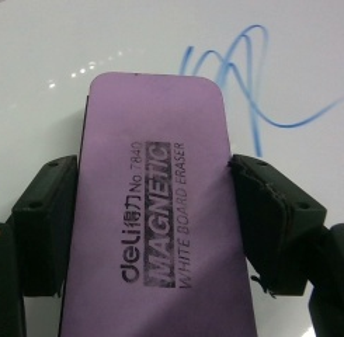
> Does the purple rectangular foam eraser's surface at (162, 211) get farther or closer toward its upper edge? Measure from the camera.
farther
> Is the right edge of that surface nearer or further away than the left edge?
further away
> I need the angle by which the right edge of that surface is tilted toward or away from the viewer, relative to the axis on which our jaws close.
2° away
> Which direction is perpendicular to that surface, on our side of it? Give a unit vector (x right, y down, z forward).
(0.17, -0.44, -0.88)
